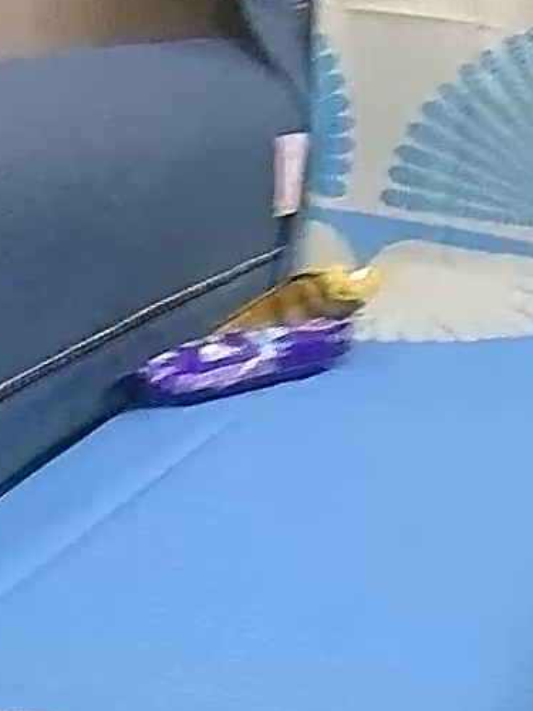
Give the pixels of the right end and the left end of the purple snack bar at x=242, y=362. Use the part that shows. x=354, y=340 and x=132, y=388
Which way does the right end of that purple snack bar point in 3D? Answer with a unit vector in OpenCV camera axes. x=0.90, y=-0.19, z=0.38
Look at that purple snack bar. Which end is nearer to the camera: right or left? Left.
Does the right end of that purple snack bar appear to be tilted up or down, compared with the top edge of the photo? Up.
